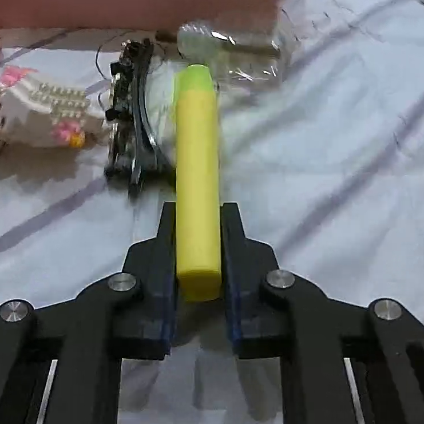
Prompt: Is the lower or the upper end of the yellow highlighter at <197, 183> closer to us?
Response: lower

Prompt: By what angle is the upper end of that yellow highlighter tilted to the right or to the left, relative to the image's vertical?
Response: 0°

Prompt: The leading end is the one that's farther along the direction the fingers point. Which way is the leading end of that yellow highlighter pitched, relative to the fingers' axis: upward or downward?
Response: up

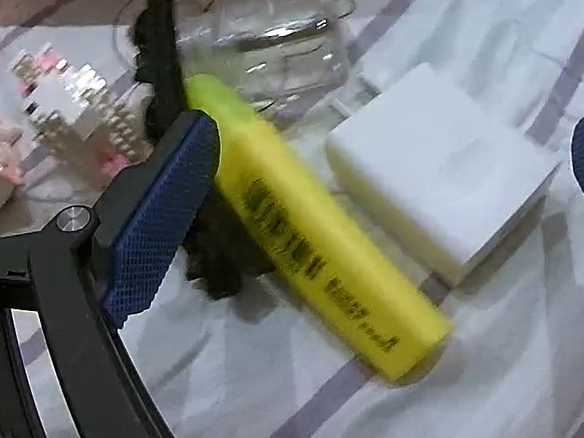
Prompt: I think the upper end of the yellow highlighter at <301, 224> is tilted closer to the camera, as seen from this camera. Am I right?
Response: no

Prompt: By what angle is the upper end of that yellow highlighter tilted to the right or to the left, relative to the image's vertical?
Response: left by 38°

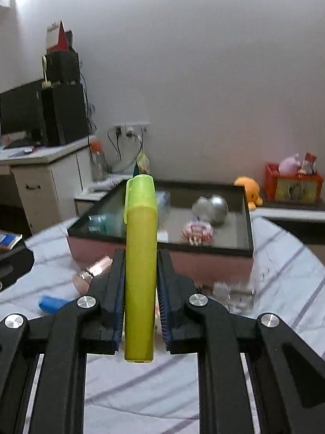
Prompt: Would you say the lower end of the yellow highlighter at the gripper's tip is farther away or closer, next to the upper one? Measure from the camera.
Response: closer

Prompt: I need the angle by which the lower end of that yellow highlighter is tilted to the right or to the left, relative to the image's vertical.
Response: left by 1°

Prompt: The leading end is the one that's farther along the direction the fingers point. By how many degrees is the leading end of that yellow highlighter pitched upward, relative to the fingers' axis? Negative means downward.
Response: 46

